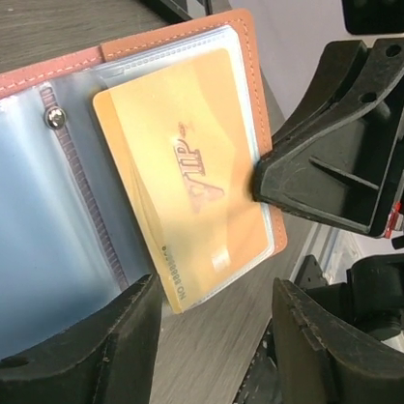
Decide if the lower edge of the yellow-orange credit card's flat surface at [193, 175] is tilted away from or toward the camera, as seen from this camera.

away from the camera

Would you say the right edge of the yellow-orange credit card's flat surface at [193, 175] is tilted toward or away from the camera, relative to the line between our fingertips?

away from the camera

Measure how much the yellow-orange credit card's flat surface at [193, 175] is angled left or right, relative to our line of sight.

37 degrees right

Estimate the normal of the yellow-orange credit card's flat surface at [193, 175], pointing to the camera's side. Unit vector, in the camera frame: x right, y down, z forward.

(0.61, 0.18, -0.77)

